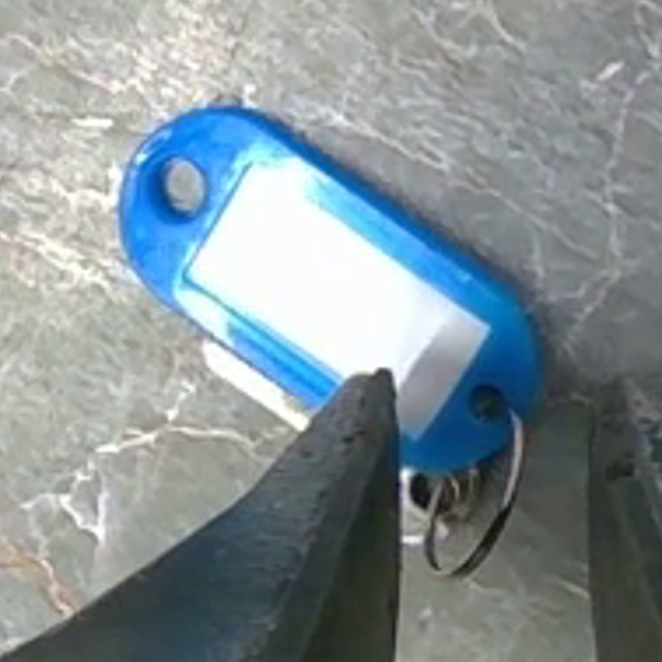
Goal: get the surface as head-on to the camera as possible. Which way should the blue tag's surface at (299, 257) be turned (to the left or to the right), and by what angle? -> turn it 22 degrees to the right
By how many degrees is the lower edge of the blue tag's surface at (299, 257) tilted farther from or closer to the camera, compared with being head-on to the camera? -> 4 degrees farther from the camera
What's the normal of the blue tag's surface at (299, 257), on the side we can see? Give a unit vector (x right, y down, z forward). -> (-0.35, 0.11, -0.93)
